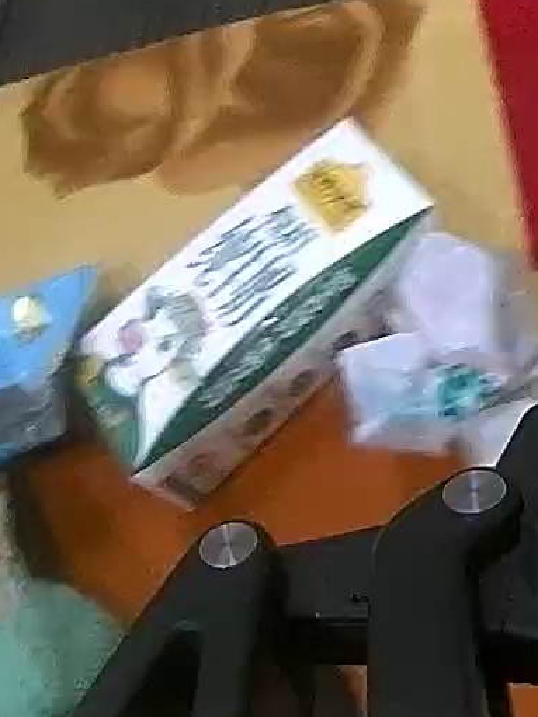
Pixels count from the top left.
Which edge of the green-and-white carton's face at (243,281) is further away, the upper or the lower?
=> The upper edge
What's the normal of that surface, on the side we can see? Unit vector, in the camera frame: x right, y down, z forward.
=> (-0.38, -0.42, -0.82)
